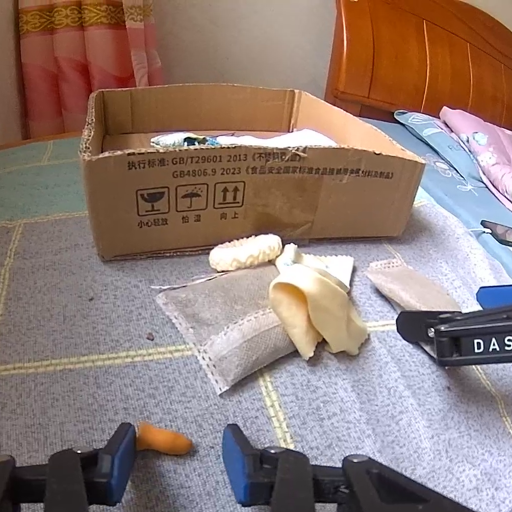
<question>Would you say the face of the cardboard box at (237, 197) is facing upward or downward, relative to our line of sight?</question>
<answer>downward</answer>
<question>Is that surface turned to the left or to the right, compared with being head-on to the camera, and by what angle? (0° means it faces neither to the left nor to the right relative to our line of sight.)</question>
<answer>to the right by 20 deg</answer>
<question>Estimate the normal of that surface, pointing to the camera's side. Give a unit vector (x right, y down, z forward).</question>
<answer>(0.33, 0.59, -0.74)</answer>
